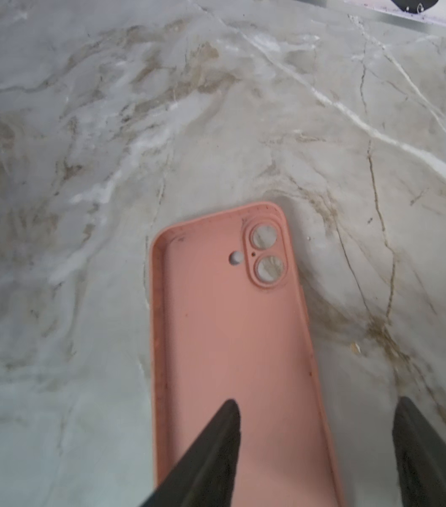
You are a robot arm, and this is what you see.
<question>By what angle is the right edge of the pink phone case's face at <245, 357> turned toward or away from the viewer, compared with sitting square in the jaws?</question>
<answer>3 degrees toward</answer>
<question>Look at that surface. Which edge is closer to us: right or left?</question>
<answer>right</answer>
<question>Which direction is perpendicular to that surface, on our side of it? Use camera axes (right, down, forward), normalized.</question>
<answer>x=-0.35, y=-0.33, z=-0.88</answer>
